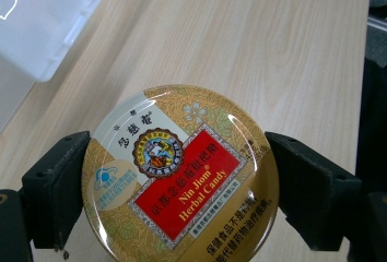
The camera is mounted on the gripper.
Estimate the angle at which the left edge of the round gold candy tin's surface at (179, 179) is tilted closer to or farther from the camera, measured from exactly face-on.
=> 7° closer
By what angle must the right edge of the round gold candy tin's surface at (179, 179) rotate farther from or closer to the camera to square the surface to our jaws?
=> turn it 1° closer to the camera
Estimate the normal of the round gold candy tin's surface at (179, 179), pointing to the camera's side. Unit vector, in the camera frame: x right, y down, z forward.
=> x=0.17, y=-0.22, z=-0.96
